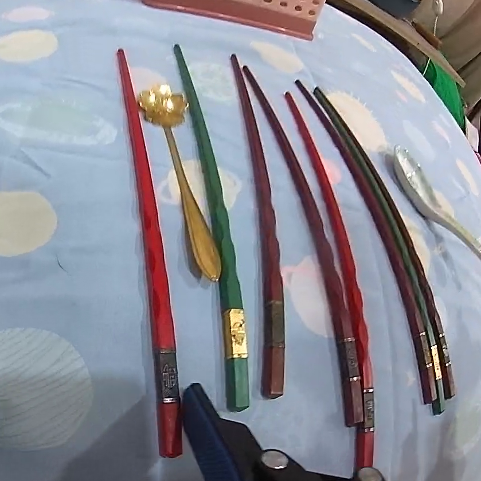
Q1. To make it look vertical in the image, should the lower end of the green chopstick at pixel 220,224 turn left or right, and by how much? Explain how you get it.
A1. Ends: lower 238,410; upper 175,44
Result: Turn it left by 10 degrees.

